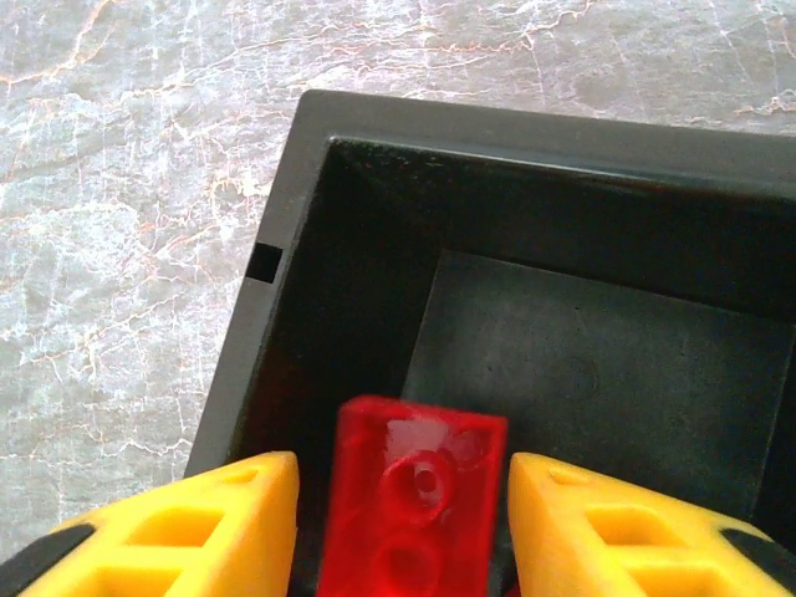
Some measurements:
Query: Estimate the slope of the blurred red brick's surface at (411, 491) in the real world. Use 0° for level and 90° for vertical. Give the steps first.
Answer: Normal (right, down, forward): x=-0.09, y=-0.11, z=-0.99
Up: x=-0.36, y=-0.16, z=-0.92
Result: 17 deg
